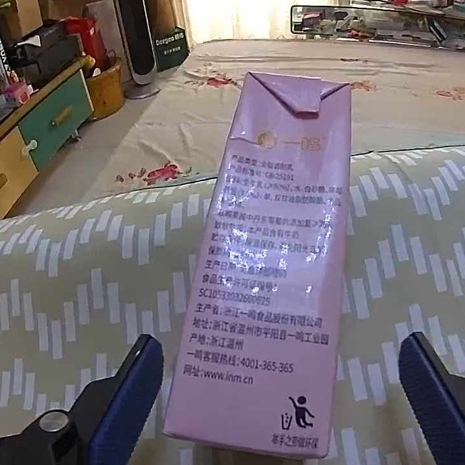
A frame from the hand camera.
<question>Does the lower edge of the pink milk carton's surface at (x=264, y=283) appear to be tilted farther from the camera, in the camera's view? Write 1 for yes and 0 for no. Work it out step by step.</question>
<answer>Normal (right, down, forward): [-0.04, -0.49, -0.87]
Result: 0</answer>
